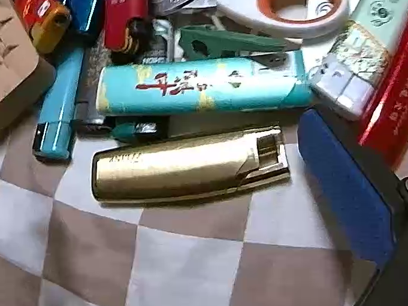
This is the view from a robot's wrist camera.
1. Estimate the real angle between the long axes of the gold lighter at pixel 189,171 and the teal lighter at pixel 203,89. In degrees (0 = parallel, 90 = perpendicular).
13°
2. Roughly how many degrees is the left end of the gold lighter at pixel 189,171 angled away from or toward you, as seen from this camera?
14° away
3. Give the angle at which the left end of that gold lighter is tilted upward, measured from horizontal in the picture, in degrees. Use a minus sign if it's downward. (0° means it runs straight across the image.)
-9
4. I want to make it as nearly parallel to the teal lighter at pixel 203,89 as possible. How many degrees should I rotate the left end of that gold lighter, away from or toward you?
0°
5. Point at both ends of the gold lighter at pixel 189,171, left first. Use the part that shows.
90,183 and 286,152
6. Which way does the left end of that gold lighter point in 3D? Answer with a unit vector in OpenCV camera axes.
(-0.97, 0.17, 0.18)
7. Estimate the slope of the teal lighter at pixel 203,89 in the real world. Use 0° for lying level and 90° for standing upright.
3°
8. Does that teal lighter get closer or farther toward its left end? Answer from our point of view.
farther
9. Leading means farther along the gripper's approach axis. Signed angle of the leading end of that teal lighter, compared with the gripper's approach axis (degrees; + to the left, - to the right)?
71
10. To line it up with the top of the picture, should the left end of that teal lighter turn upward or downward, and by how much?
0°
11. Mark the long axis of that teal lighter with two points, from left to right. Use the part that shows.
95,87 and 311,86
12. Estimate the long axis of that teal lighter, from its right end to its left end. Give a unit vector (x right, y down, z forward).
(-0.98, -0.05, 0.19)
